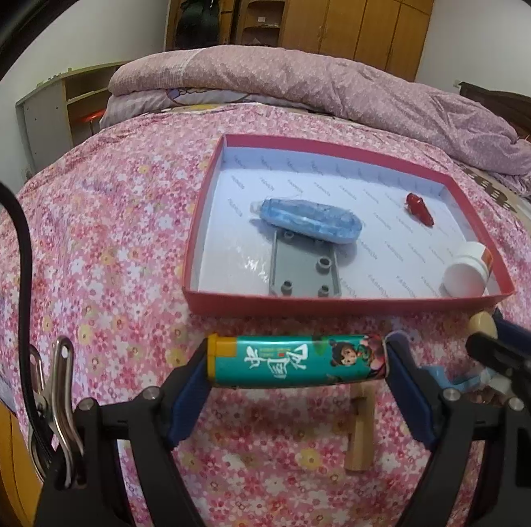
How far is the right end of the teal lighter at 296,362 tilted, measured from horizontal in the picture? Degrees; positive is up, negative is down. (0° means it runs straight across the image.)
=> 2
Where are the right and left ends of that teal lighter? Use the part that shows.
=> 386,355 and 206,361
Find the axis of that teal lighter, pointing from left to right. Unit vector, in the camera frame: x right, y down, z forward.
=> [1.00, 0.02, 0.02]
